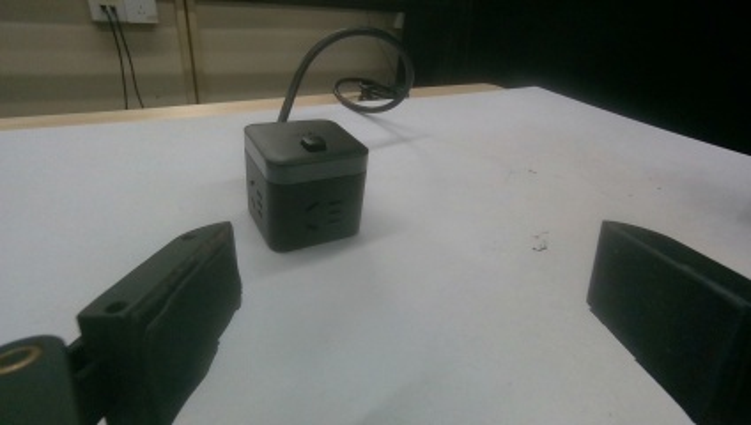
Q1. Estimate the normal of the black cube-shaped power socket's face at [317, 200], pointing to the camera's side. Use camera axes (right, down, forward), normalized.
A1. [0.49, 0.51, -0.71]

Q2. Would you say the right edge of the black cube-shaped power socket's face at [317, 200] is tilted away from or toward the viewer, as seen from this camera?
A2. Away

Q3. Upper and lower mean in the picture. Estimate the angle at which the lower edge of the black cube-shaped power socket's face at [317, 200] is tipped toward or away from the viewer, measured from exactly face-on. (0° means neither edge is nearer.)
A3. 32 degrees away

